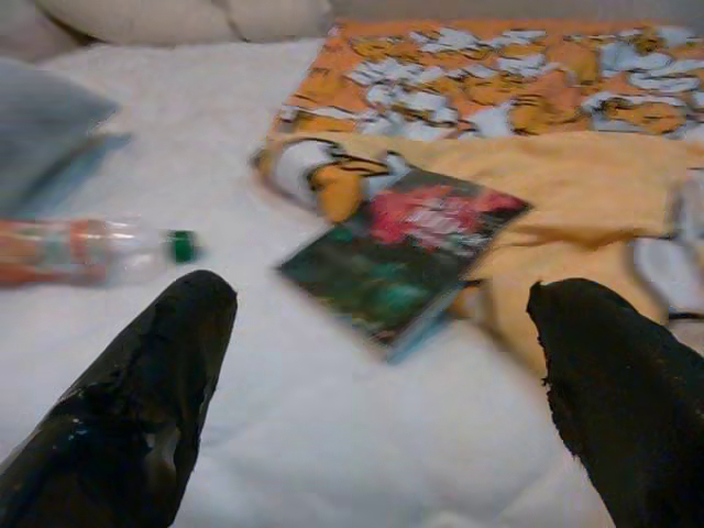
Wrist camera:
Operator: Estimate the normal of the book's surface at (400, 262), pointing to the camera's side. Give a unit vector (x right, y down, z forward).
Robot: x=-0.25, y=-0.70, z=-0.67
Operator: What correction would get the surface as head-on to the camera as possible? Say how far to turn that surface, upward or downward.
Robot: turn it 46 degrees down
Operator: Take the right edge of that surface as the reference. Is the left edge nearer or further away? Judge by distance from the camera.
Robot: further away
